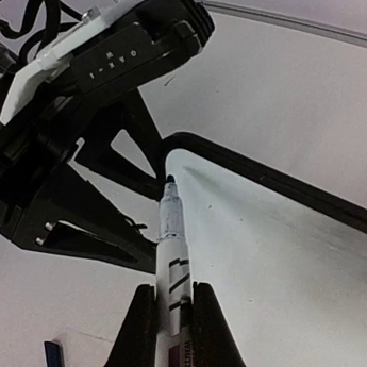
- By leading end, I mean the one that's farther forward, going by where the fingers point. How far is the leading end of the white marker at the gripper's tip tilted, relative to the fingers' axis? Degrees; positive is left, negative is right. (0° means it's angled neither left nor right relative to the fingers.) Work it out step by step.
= Ends: upper <172, 176>; lower <176, 366>
Axis, lower to upper (right, down, forward): x=-0.04, y=-0.59, z=0.81
Fingers: x=-0.02, y=-0.61, z=0.79
Result: 1
